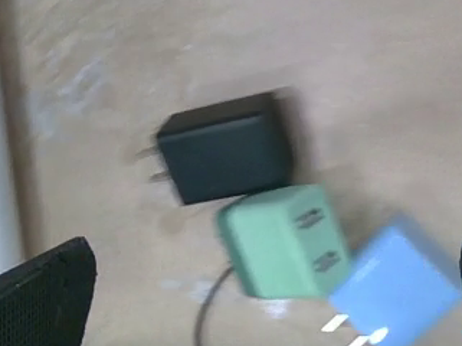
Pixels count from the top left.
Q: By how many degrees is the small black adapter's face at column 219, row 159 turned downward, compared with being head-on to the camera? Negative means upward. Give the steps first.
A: Normal (right, down, forward): x=-0.29, y=0.30, z=-0.91
Result: 17
